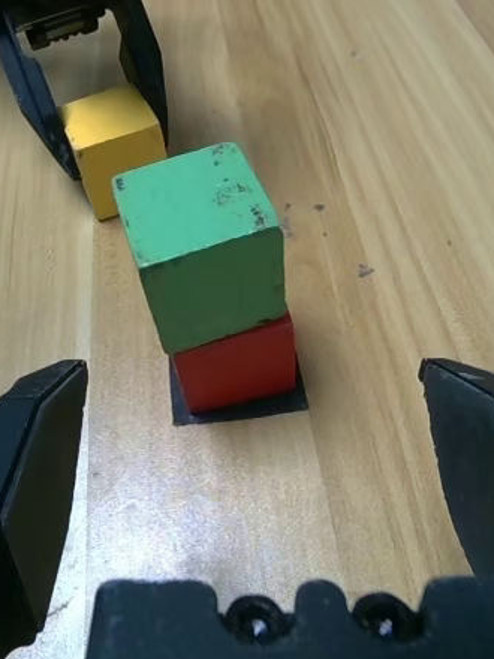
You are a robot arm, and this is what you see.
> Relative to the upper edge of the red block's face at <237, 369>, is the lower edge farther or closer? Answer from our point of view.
Farther
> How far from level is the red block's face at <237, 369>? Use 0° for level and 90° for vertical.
87°
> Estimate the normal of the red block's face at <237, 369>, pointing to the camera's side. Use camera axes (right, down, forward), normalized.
[0.21, 0.73, -0.65]
